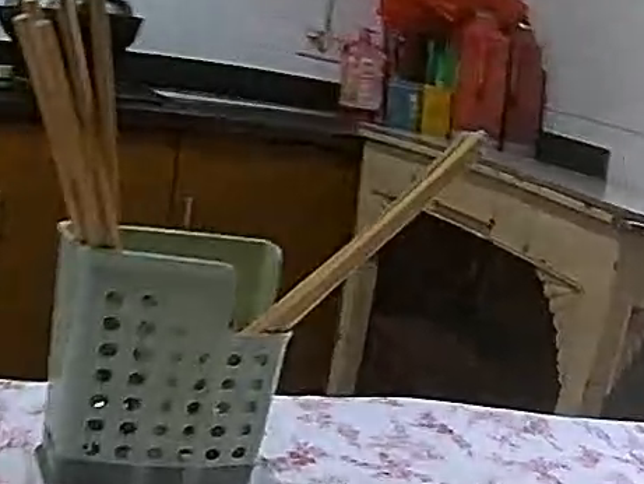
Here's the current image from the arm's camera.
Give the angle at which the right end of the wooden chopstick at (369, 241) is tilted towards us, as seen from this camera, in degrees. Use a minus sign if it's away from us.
9

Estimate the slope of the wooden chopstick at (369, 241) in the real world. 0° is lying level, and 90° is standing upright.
53°.

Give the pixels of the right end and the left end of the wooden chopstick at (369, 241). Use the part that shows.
(482, 136) and (250, 345)

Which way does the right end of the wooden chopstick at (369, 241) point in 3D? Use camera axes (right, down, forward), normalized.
[0.74, -0.64, -0.20]

